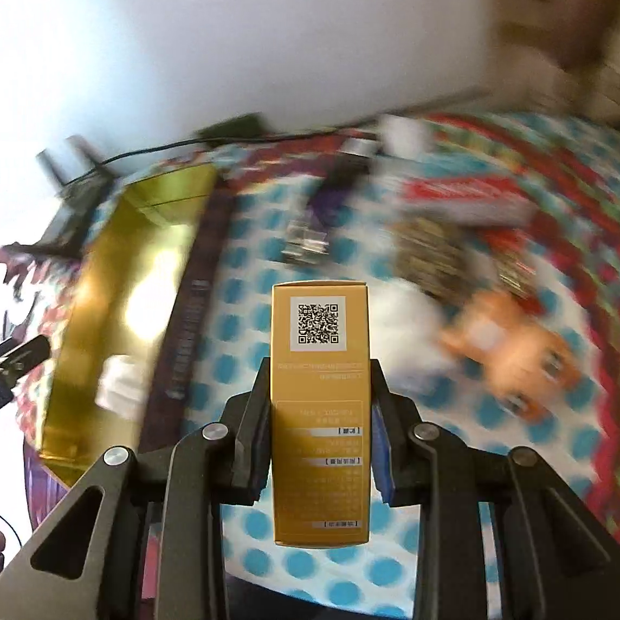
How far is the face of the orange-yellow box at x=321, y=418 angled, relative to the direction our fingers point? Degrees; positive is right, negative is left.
-2
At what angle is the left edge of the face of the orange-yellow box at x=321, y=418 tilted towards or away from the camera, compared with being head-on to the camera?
away from the camera by 1 degree
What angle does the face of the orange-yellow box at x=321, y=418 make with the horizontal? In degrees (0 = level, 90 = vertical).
18 degrees
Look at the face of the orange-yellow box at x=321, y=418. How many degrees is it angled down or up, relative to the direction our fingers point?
up by 35 degrees
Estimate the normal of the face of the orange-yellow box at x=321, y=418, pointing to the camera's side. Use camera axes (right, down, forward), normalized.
[-0.05, -0.27, -0.96]
